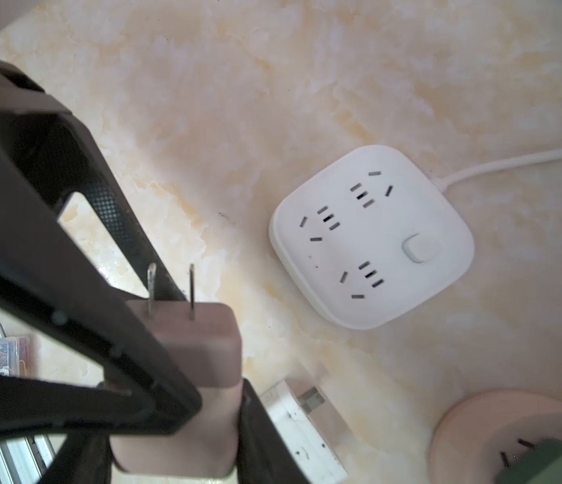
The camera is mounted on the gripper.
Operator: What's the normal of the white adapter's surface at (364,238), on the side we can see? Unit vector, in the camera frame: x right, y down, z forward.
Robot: x=0.14, y=-0.14, z=-0.98
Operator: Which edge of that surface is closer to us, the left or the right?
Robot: the left edge
